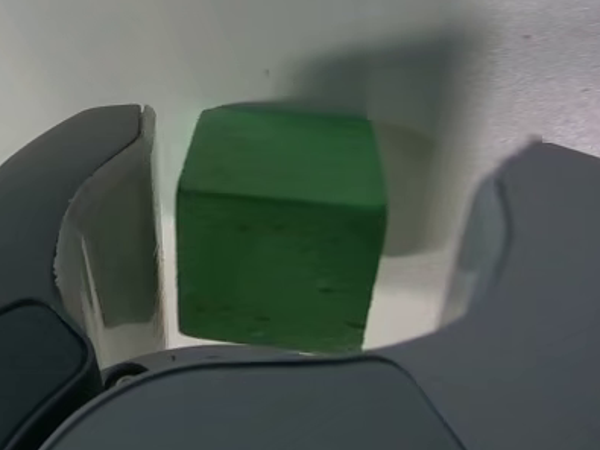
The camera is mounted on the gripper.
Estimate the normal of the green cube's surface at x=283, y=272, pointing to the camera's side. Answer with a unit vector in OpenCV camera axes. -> x=0.03, y=0.49, z=-0.87
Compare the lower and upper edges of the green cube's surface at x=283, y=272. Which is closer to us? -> Upper
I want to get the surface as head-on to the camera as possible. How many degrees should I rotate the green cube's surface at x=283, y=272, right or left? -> 0°
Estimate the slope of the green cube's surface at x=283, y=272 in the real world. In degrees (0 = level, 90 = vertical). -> 7°
